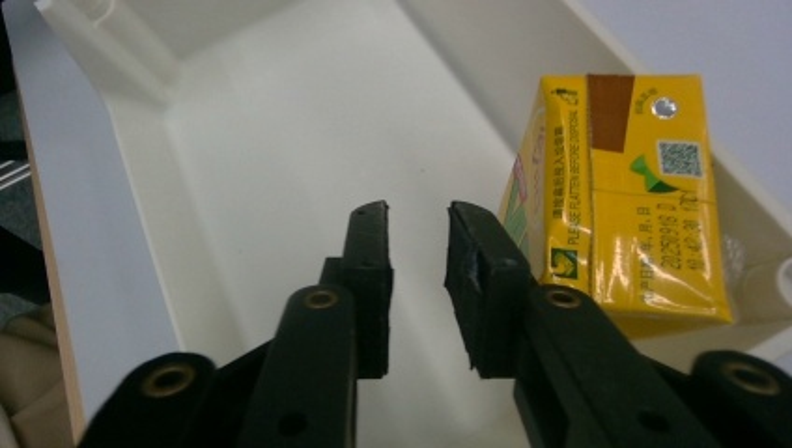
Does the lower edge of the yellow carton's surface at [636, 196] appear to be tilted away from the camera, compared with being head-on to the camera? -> no
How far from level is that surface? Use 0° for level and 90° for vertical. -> 1 deg
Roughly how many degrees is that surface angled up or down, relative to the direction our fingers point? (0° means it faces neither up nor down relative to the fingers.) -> 36 deg up
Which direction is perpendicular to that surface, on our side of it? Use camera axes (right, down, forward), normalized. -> x=-0.15, y=-0.30, z=-0.94
